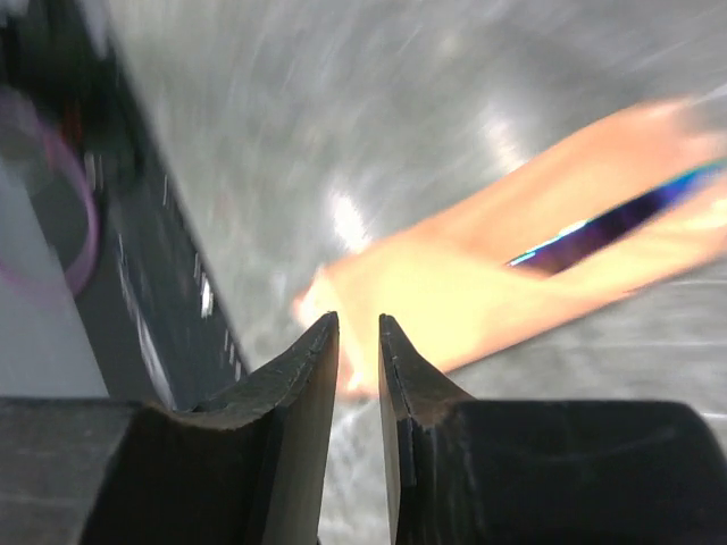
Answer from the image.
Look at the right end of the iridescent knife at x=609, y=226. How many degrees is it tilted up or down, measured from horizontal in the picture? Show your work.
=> Ends: right x=726, y=164; left x=514, y=276
Result: 28 degrees up
